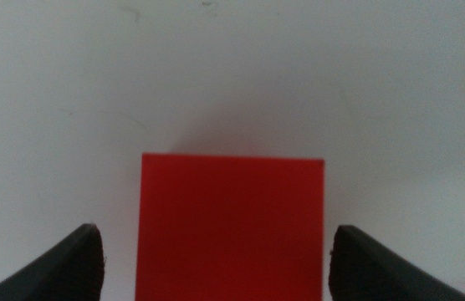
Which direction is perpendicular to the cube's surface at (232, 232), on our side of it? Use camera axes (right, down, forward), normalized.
x=0.12, y=-0.07, z=-0.99
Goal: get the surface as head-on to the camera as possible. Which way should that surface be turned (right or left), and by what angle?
Turn it left by 7°.
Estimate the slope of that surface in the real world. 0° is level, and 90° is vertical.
3°.
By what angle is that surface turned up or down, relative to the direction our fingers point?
Up by 24°.
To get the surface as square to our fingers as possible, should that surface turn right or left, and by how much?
Turn it left by 2°.
